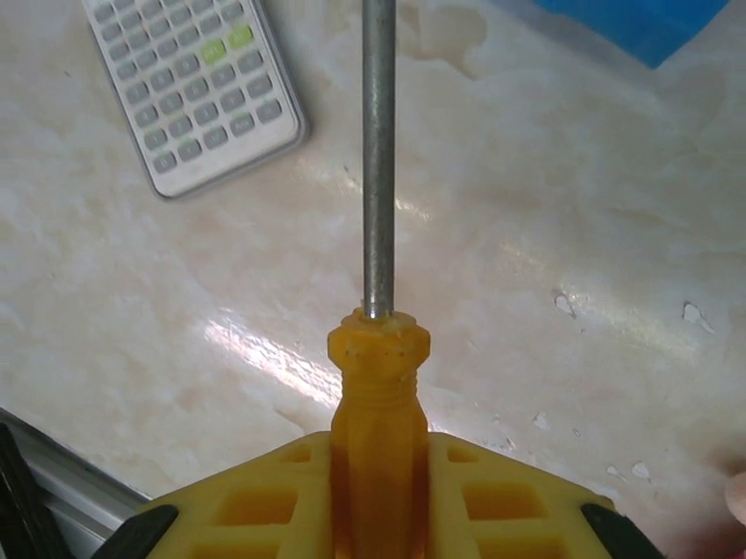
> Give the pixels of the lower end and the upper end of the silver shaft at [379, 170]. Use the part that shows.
[378, 317] and [380, 0]
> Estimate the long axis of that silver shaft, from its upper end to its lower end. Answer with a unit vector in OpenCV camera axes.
x=0.00, y=0.99, z=0.17
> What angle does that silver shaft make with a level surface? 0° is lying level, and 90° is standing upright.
3°
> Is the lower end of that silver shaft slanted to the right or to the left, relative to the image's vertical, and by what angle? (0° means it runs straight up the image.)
0°
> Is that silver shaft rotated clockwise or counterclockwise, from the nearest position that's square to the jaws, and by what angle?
0°
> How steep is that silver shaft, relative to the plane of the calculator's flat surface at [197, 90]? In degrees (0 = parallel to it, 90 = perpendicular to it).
3°
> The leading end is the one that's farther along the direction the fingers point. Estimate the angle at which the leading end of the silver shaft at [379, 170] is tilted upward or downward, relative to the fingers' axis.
74° up
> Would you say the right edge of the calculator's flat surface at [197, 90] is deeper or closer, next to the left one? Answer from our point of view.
Closer
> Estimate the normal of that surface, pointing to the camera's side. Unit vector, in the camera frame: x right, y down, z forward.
x=-0.18, y=0.11, z=-0.98
